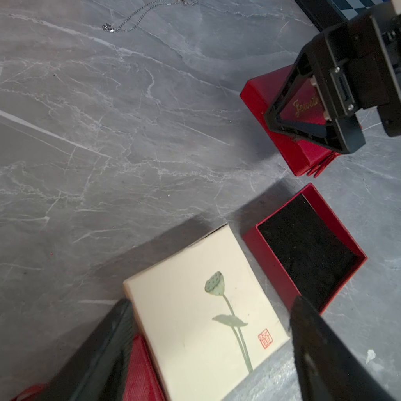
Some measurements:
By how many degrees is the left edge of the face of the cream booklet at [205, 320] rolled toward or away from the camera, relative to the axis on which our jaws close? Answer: 17° toward the camera
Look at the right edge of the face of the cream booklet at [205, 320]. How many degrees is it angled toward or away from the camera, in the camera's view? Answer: 15° away from the camera
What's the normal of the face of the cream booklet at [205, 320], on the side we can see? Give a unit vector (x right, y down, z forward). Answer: x=0.24, y=-0.36, z=-0.90
